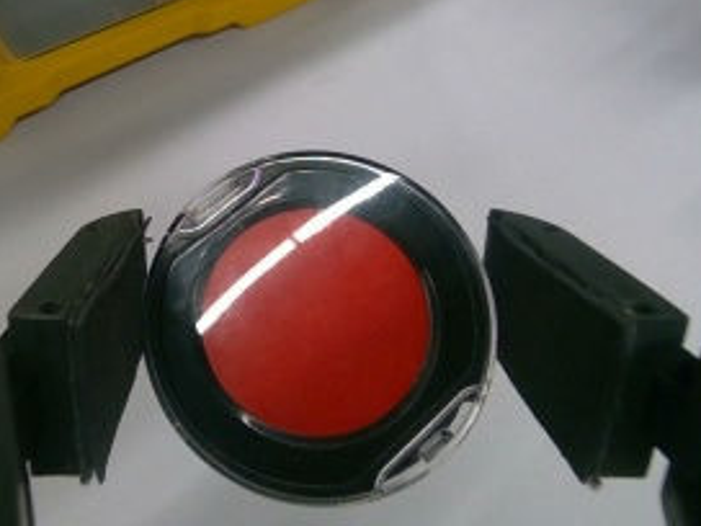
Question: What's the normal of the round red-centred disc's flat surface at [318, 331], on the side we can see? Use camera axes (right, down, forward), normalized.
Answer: x=0.16, y=-0.25, z=-0.95

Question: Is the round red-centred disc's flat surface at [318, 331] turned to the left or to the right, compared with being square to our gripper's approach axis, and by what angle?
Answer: 0°

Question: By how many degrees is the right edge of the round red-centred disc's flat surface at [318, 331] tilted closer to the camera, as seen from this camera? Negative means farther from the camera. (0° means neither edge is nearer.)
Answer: -6

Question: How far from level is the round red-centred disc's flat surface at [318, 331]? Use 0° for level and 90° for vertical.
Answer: 14°

